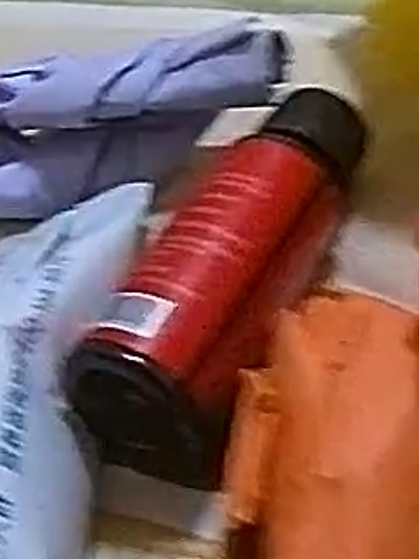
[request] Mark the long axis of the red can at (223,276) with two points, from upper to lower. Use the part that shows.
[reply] (342,97) and (109,459)
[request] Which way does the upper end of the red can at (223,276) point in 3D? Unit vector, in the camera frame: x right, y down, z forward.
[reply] x=0.45, y=-0.69, z=0.56
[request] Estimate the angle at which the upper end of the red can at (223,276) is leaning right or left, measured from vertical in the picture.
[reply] right by 33°
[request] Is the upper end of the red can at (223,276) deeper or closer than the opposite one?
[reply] deeper
